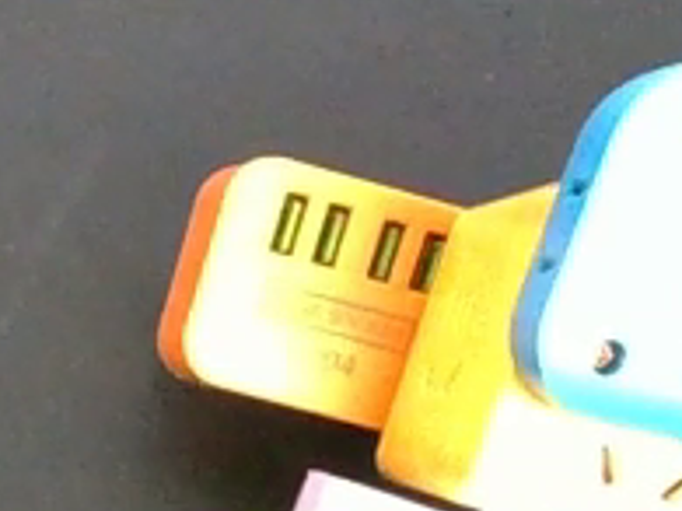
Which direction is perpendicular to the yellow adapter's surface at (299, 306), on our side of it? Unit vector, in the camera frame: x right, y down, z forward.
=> (0.21, -0.07, -0.97)
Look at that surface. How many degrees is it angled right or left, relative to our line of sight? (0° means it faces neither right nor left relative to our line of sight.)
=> right by 11 degrees
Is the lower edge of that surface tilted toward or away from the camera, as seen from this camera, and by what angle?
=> toward by 2 degrees
